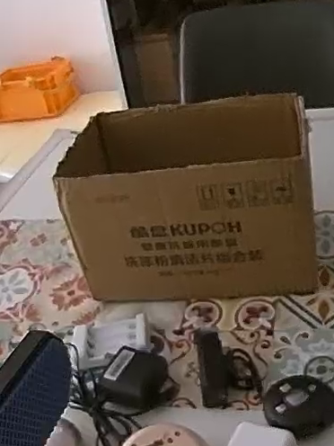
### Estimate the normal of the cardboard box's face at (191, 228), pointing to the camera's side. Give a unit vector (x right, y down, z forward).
x=-0.16, y=0.58, z=-0.80

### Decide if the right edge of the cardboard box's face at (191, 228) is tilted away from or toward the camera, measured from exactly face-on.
toward

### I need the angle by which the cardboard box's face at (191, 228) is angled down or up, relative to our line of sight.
36° down

